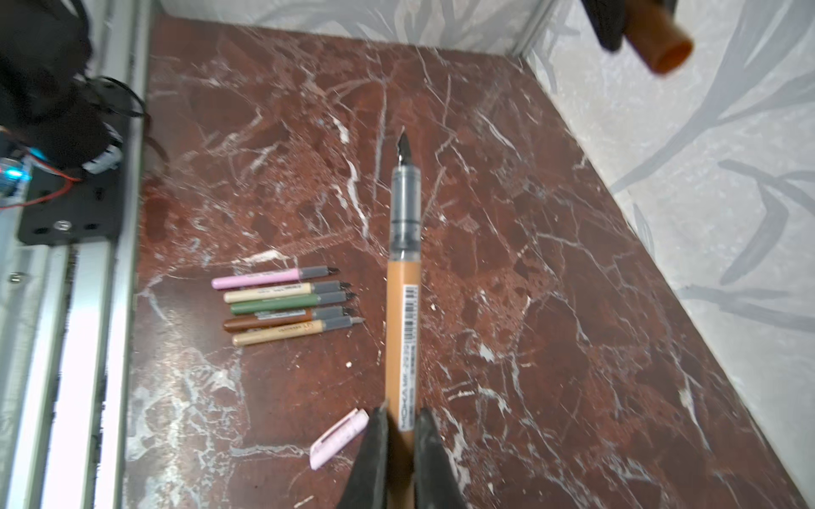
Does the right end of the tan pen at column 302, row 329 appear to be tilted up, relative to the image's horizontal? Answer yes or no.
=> Yes
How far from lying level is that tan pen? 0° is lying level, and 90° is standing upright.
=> 1°
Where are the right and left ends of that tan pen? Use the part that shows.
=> column 363, row 318 and column 232, row 341
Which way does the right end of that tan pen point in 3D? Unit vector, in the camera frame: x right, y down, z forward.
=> x=0.92, y=-0.08, z=0.38
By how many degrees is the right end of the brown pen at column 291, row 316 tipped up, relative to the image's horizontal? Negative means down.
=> 7
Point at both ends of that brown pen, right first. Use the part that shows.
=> column 351, row 309 and column 223, row 325
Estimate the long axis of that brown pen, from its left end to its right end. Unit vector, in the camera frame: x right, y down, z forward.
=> x=0.94, y=-0.06, z=0.34
